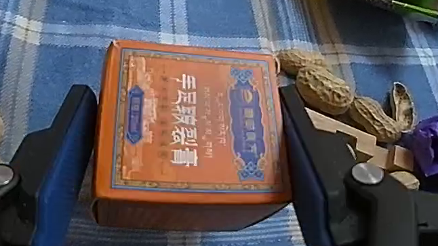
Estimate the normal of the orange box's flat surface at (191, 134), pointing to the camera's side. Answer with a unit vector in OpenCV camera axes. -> [0.23, -0.38, -0.90]
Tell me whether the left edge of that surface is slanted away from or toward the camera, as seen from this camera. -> toward
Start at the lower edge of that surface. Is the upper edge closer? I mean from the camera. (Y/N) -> N
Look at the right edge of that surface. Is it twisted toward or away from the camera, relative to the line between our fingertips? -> away
